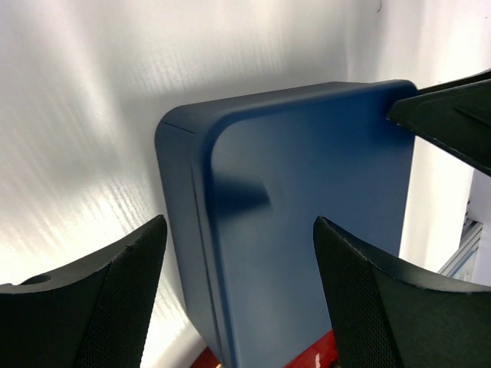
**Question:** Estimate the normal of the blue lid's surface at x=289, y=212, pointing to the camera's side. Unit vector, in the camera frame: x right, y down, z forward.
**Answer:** (0.55, 0.26, -0.80)

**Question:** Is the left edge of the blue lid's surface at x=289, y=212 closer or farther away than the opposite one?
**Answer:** closer

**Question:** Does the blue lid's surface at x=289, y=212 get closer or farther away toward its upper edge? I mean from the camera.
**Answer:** closer

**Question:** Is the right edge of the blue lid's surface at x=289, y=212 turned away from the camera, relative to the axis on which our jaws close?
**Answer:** yes

